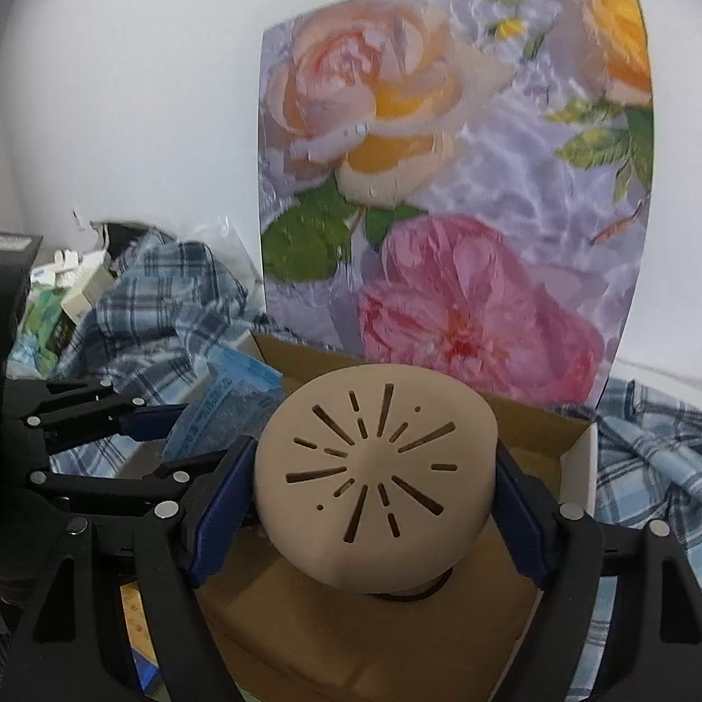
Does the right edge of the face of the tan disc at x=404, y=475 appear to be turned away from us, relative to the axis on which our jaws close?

No.

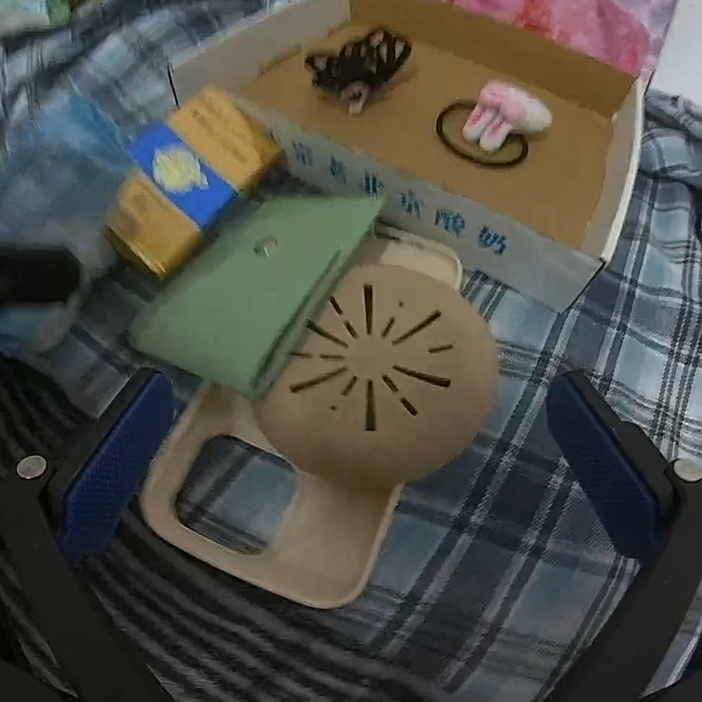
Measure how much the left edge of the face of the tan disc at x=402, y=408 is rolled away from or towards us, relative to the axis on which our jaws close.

7 degrees away.

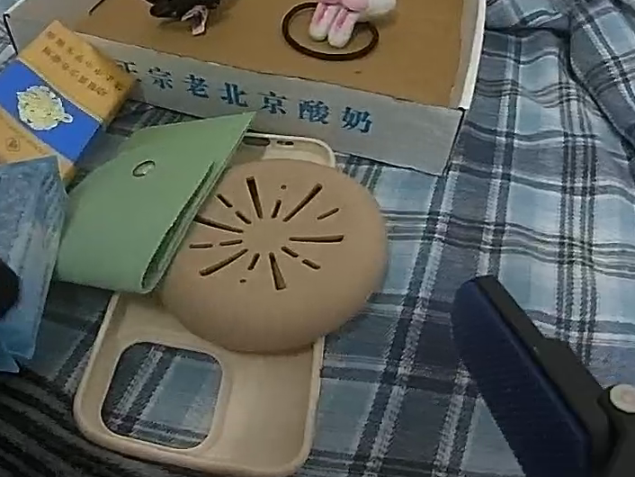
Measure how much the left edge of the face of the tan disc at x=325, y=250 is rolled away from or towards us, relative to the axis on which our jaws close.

14 degrees away.

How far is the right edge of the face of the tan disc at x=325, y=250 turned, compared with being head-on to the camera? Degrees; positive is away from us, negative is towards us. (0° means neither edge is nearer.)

-8

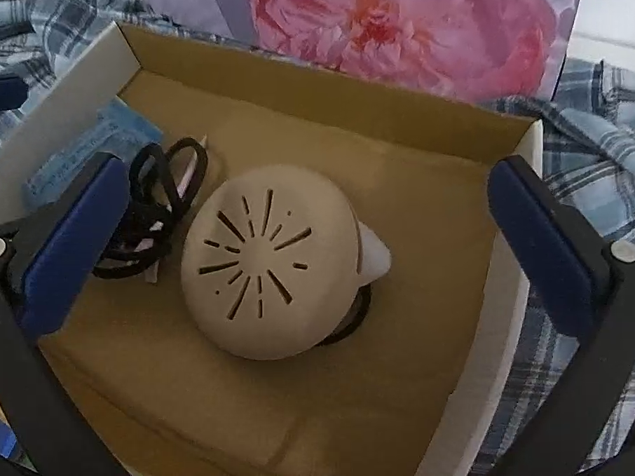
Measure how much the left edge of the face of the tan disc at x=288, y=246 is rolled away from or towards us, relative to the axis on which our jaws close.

30 degrees away.

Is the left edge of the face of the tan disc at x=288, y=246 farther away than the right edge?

Yes.

